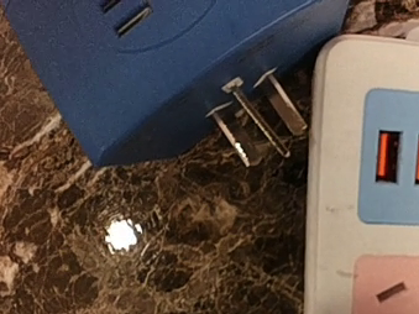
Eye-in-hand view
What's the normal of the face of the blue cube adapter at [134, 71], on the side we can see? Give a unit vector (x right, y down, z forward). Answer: x=-0.25, y=0.03, z=-0.97
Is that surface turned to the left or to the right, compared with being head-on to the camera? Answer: left
